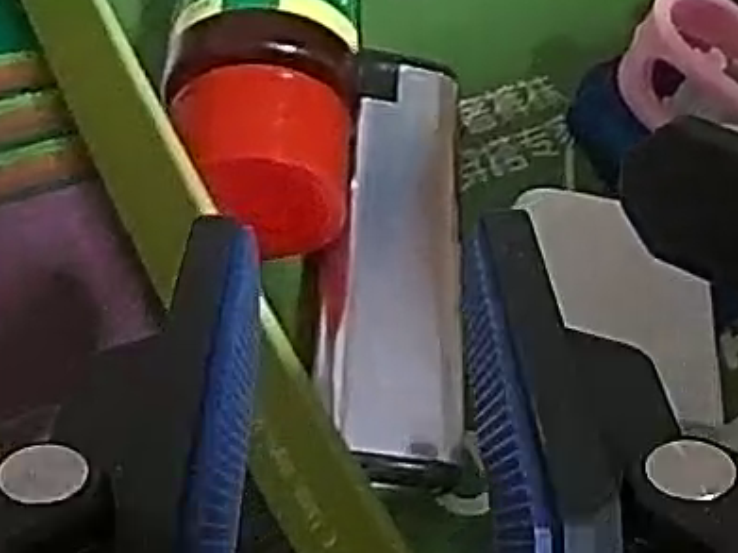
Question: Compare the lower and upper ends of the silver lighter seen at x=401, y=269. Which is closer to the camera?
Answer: lower

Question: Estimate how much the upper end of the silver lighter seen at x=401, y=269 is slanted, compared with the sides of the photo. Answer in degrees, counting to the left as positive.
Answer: -3

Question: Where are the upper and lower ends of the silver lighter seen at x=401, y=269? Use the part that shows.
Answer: x=412, y=65 and x=389, y=472

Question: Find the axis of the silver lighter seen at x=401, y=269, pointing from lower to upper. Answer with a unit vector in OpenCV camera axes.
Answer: [0.06, -0.85, 0.52]

